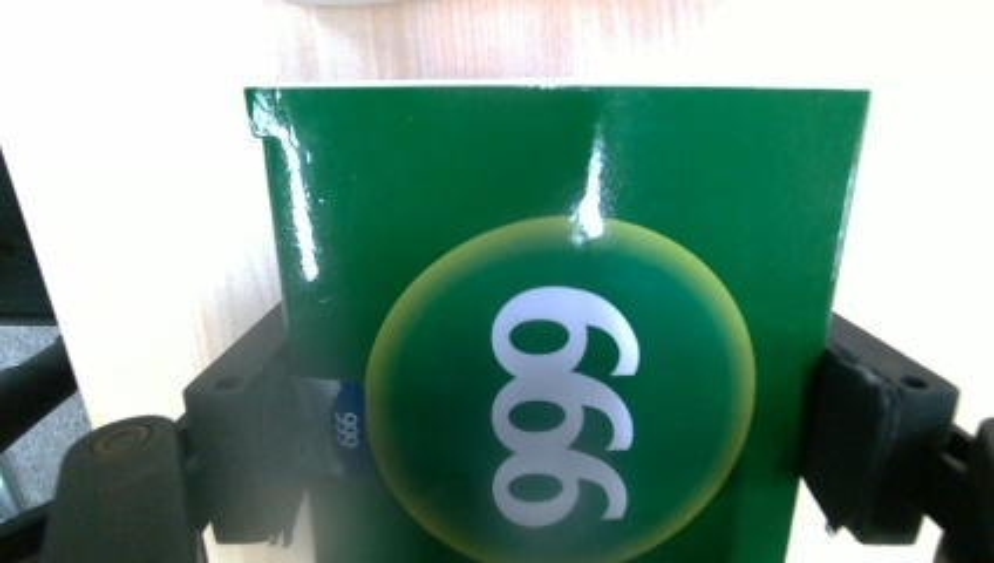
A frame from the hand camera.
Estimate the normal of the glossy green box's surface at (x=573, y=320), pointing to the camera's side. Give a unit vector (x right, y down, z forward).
x=-0.01, y=0.23, z=-0.97
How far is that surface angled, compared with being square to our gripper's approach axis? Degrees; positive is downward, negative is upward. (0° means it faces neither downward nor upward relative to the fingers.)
-5
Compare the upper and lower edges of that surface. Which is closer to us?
The upper edge.
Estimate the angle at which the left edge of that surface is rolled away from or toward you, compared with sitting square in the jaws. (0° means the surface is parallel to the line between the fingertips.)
1° away from me.
